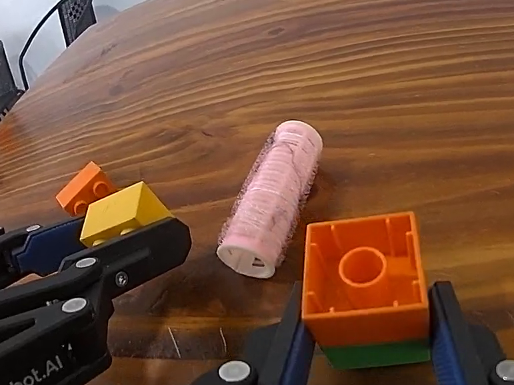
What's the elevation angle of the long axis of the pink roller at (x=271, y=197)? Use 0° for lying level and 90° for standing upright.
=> 2 degrees
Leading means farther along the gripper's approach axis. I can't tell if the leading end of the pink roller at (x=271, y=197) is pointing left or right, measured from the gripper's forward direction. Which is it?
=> right
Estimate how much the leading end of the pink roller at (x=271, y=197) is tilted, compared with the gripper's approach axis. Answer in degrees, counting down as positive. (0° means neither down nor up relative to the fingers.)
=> -37
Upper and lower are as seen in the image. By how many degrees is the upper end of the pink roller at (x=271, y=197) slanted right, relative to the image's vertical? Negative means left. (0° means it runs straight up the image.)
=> 23
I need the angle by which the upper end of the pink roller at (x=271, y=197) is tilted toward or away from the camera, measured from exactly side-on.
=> 33 degrees away
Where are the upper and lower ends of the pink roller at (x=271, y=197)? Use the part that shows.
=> (x=304, y=122) and (x=240, y=273)
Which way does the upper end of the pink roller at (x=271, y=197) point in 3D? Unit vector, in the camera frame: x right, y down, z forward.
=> x=0.36, y=-0.77, z=0.52
